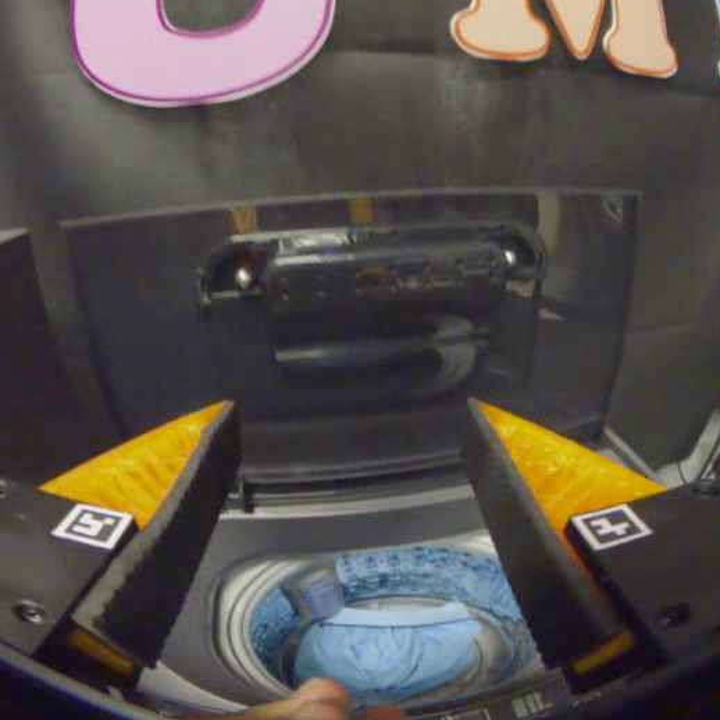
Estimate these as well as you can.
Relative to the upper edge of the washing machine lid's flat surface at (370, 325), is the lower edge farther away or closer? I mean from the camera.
Farther away.
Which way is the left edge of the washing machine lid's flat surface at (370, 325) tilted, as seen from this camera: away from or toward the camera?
Toward.
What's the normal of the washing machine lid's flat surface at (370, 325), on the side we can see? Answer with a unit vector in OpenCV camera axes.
[0.11, 0.50, -0.86]
